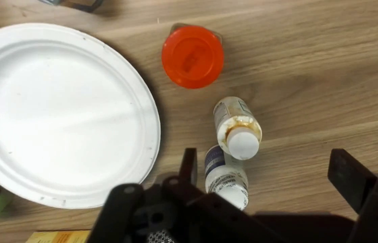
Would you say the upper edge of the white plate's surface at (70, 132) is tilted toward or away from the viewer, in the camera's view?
Toward the viewer.
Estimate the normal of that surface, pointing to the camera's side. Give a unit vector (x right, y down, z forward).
x=-0.06, y=0.34, z=-0.94
